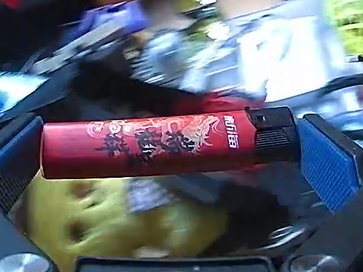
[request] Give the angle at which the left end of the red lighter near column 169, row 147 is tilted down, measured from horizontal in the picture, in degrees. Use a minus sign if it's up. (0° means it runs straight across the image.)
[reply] 5
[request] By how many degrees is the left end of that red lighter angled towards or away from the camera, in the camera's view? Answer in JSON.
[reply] {"direction": "towards", "degrees": 3}
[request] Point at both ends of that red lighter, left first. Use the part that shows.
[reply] column 40, row 155 and column 297, row 131
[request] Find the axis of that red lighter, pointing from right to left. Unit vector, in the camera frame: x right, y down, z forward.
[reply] x=-0.99, y=0.10, z=-0.07
